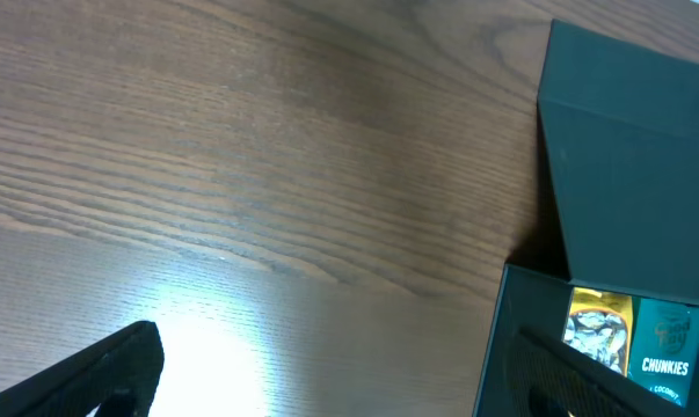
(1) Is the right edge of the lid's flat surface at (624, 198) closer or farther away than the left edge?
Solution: Farther away
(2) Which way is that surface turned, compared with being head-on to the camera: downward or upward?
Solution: Up
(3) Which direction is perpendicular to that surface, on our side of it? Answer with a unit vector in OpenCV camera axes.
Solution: [0.28, -0.40, -0.87]
